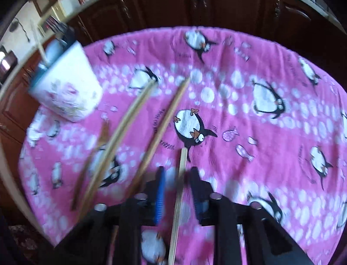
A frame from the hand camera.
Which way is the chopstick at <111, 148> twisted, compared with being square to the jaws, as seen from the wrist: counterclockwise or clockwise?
clockwise
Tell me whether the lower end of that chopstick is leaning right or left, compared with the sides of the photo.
left
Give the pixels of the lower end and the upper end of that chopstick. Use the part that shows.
<80, 220> and <154, 80>
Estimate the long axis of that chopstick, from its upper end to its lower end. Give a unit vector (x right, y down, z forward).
x=-0.40, y=0.84, z=-0.36
